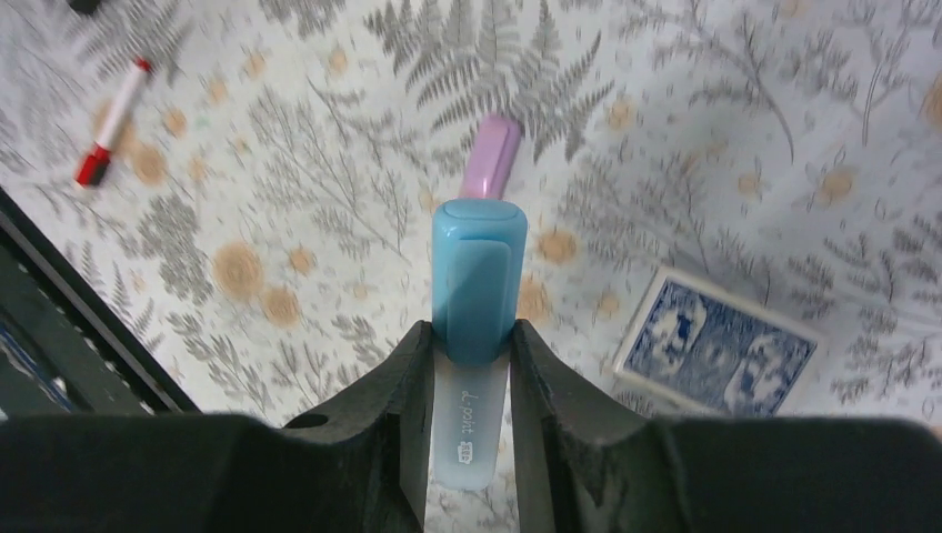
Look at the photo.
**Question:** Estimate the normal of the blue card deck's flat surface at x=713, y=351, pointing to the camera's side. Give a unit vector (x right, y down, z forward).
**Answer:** [-0.26, 0.10, -0.96]

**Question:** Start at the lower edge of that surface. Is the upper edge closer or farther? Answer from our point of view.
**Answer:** closer

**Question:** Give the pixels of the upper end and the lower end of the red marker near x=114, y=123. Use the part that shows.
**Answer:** x=144, y=59 and x=84, y=187

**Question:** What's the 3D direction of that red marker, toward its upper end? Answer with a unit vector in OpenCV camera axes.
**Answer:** [0.56, -0.81, -0.20]

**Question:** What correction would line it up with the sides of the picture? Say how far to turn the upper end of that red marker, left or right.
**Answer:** turn it left by 25°

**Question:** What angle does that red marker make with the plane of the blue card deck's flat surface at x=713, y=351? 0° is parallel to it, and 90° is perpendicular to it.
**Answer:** 2°

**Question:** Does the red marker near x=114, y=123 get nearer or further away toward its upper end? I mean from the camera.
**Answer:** nearer

